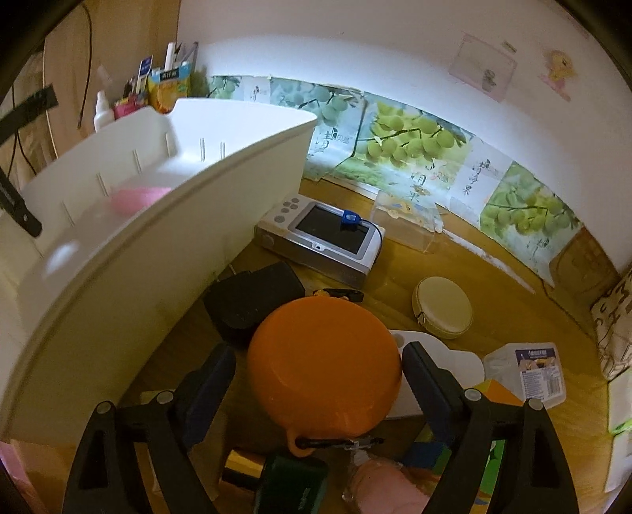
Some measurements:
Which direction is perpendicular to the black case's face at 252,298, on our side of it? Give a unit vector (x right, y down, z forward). (0.20, -0.62, -0.76)
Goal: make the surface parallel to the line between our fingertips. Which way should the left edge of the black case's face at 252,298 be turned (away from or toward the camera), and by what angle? turn it 12° away from the camera
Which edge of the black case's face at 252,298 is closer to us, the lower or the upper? lower
